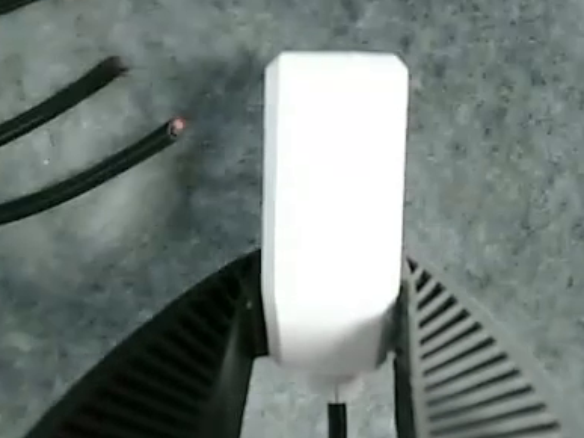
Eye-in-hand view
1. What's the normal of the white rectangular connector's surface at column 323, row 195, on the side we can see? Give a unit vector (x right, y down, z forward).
(-0.09, 0.31, -0.94)
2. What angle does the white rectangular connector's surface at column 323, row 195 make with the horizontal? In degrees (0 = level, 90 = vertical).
9°
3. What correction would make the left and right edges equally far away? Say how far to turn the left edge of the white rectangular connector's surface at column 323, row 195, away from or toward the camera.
turn it 3° toward the camera
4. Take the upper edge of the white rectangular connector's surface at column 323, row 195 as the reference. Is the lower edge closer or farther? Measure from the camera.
farther
